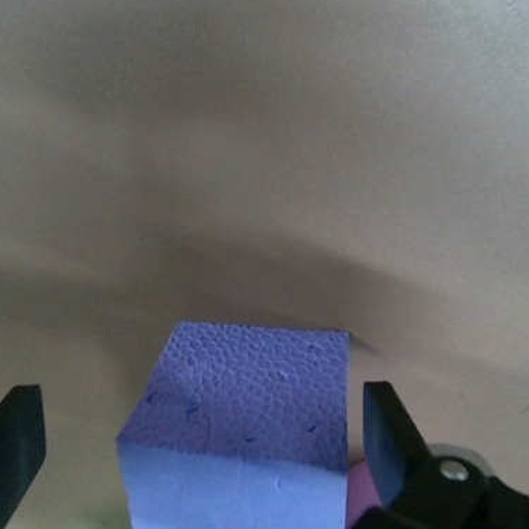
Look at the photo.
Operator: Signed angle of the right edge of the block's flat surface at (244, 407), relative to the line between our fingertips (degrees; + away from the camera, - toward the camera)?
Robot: -3
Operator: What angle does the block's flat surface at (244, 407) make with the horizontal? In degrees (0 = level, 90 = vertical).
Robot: 89°.
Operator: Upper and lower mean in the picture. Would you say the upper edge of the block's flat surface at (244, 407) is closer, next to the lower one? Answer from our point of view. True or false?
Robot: False.
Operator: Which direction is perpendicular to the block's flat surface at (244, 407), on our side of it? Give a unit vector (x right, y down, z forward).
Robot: x=-0.05, y=-0.89, z=-0.45
